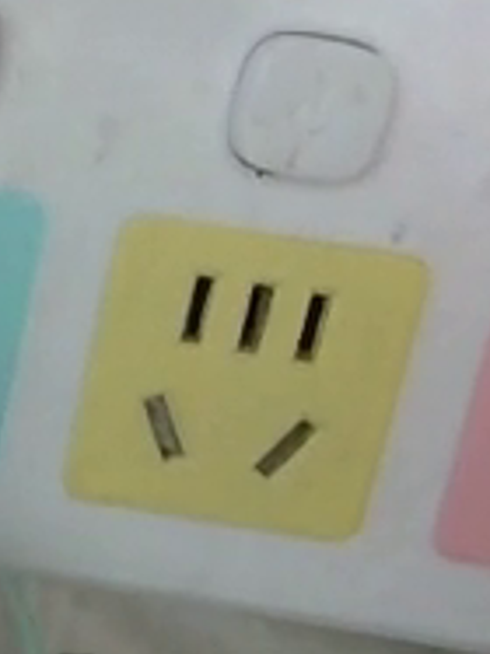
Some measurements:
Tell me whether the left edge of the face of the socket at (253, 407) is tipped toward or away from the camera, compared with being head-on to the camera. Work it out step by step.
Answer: Normal (right, down, forward): (0.34, 0.25, -0.91)
Result: toward
